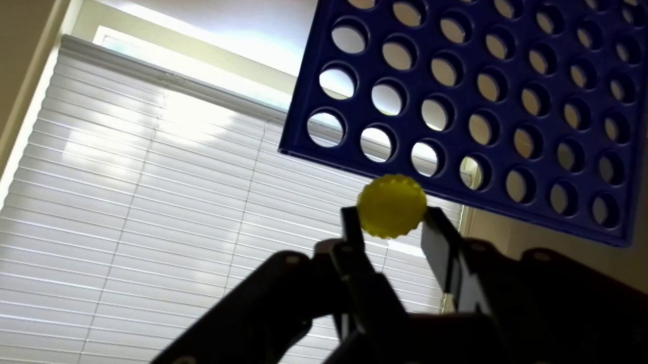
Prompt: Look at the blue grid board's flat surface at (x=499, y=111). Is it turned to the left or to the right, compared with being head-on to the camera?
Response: Right.

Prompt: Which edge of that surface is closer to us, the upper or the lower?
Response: Lower.

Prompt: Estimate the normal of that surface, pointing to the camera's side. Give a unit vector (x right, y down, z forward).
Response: (0.19, -0.12, -0.97)

